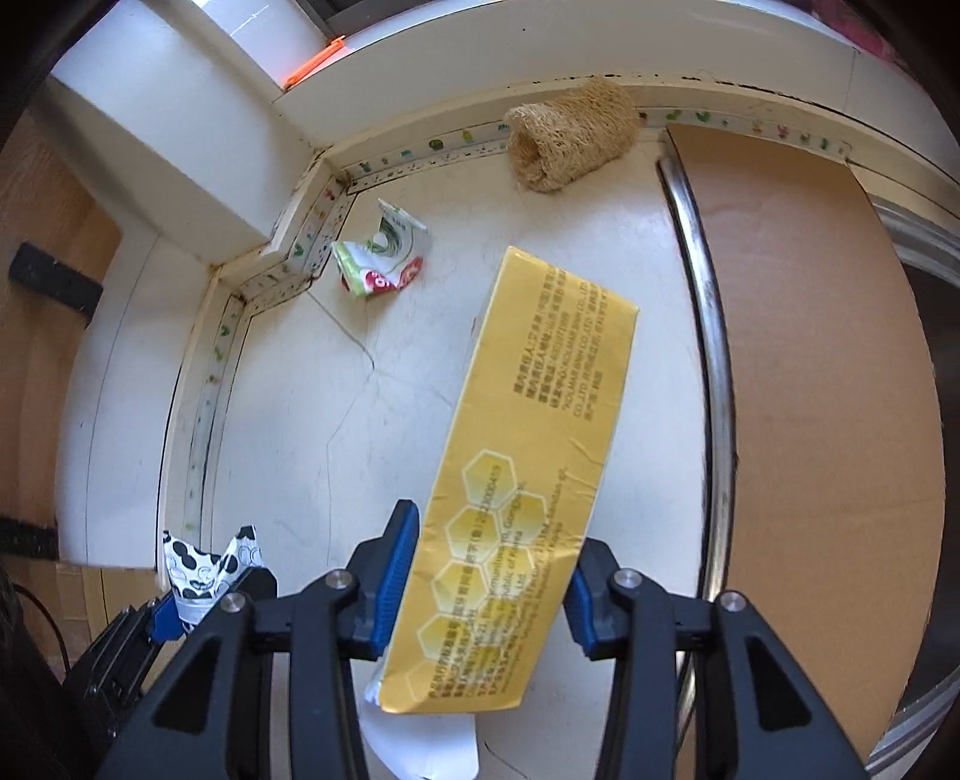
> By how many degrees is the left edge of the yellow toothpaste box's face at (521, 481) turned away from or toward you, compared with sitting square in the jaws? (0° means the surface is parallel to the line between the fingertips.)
toward by 12 degrees
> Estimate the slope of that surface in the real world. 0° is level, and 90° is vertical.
33 degrees
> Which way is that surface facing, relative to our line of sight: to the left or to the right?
right
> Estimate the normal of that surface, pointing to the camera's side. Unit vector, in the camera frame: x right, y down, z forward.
x=0.21, y=-0.11, z=-0.97
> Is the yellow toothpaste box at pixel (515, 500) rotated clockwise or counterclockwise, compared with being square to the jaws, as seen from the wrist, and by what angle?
CW by 17 degrees
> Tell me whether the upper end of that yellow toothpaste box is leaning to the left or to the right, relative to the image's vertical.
right
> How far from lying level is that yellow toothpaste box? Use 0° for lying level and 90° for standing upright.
3 degrees
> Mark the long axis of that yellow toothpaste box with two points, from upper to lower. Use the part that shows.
(577, 262) and (437, 730)
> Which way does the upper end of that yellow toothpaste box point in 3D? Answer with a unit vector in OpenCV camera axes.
x=0.28, y=-0.95, z=0.15
